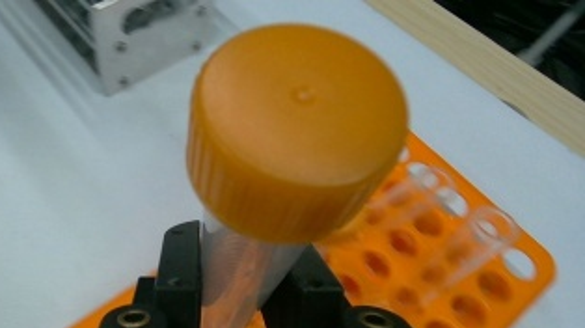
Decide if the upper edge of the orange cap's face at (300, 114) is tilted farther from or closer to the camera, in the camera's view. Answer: Farther
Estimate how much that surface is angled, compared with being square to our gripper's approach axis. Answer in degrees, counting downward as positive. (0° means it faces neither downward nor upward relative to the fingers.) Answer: -39
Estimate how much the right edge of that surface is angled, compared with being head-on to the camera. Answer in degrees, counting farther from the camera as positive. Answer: 17
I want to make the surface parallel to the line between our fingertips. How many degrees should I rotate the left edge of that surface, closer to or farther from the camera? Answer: 0 deg
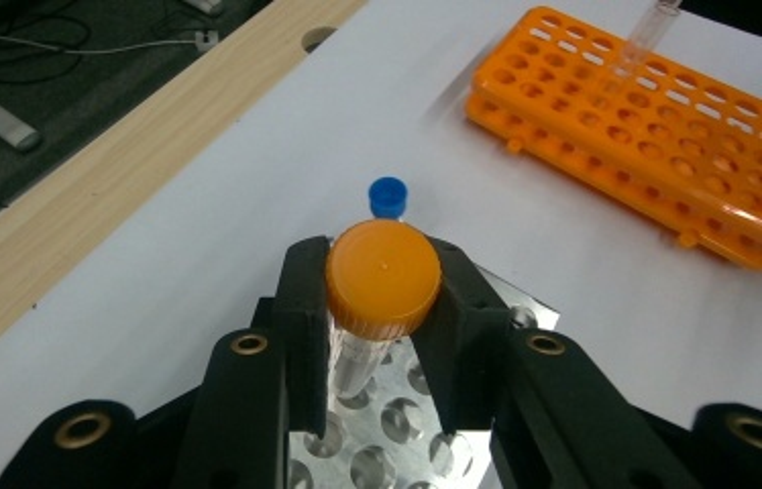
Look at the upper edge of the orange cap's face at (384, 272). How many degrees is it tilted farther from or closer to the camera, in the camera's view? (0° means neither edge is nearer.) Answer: Farther by 25 deg
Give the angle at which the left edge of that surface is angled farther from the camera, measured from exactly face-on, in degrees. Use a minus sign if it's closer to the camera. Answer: -5
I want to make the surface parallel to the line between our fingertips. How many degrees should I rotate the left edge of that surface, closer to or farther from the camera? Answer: Turn it closer to the camera by 2 deg
